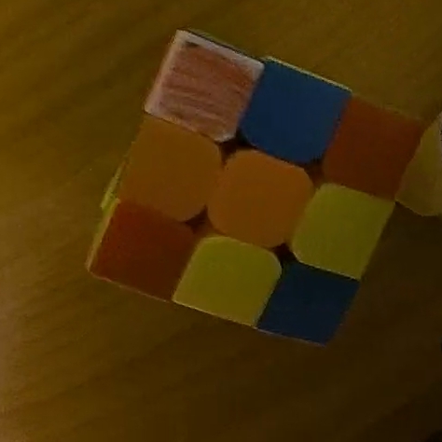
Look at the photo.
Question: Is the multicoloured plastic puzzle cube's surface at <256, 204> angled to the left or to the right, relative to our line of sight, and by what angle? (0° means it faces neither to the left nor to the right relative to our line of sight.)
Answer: 8 deg right.

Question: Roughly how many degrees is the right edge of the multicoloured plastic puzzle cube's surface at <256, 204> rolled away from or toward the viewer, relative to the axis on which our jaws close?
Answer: 2 deg away.

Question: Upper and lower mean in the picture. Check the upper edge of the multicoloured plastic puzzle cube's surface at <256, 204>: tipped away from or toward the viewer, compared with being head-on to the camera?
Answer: Toward.

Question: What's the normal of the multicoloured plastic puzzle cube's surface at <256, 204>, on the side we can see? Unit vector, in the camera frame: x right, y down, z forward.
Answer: (0.06, 0.30, -0.95)

